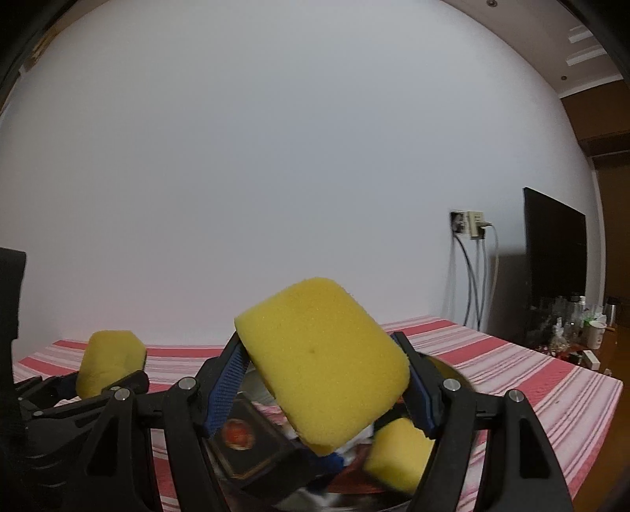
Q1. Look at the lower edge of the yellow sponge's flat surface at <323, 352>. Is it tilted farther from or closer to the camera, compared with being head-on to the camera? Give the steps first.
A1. Normal (right, down, forward): x=-0.06, y=-0.69, z=-0.72
Result: Closer.

